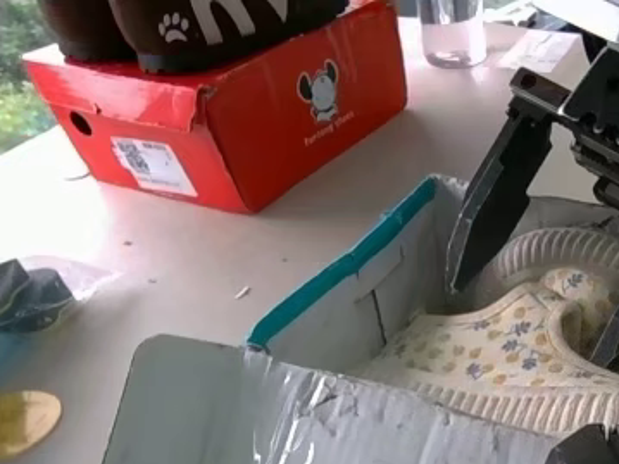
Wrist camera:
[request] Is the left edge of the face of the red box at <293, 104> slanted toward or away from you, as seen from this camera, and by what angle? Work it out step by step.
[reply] Normal (right, down, forward): (0.74, 0.16, -0.66)
Result: toward by 47°
